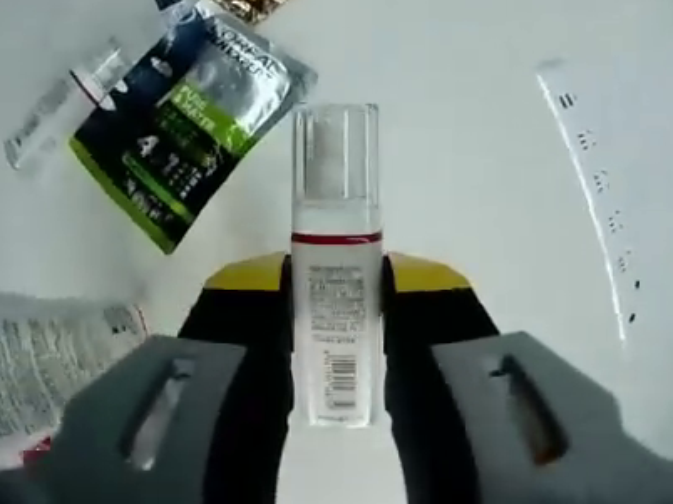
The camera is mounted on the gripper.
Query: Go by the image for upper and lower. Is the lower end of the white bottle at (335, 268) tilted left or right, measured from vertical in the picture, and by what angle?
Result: 0 degrees
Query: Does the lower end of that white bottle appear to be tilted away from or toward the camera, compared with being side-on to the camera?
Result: Away
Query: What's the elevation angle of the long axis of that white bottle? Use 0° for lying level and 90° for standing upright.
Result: 16 degrees
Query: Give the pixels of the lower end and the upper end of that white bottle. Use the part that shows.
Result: (337, 428) and (334, 104)
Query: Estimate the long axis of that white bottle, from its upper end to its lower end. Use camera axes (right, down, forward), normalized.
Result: (0.01, 0.96, 0.26)
